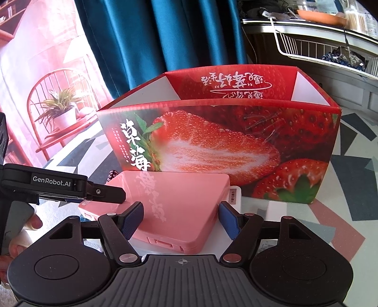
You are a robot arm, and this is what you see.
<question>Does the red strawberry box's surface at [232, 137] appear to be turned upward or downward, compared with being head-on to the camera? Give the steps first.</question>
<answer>Normal (right, down, forward): (-0.34, 0.58, -0.74)
Result: Downward.</answer>
